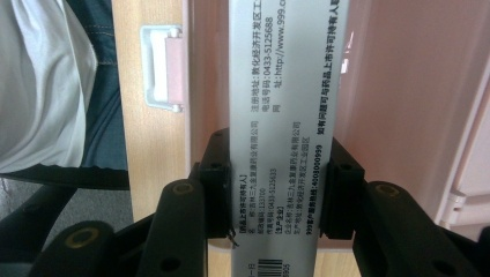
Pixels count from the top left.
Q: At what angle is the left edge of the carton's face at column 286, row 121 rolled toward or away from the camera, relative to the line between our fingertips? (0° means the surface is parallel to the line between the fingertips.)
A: Toward by 1°
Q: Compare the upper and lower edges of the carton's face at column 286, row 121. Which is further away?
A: Lower
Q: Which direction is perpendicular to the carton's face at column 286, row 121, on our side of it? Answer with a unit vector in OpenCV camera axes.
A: [0.02, 0.29, -0.96]
